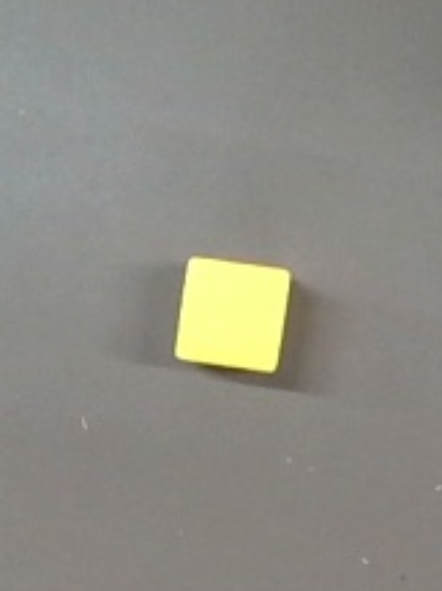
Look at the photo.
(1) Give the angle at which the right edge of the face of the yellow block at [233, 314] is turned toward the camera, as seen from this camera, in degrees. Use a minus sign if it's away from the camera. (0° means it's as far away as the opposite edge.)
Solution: 4
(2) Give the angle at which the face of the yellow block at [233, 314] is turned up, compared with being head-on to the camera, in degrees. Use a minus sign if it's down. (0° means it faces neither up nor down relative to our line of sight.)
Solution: 0
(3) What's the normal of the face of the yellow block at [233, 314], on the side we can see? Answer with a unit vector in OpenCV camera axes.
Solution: (-0.08, -0.01, -1.00)
